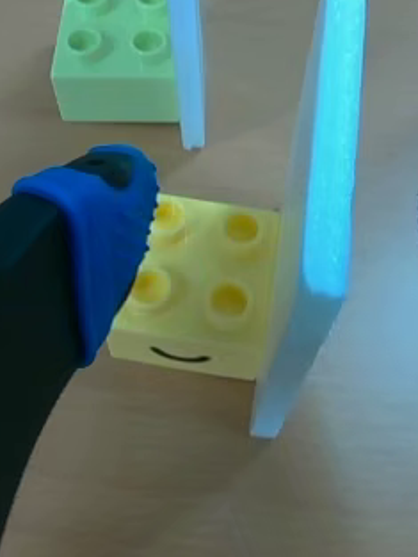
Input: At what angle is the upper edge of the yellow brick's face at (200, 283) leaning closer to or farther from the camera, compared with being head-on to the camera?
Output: 19 degrees farther
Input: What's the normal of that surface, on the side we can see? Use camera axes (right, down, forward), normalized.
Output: [-0.02, -0.33, -0.94]
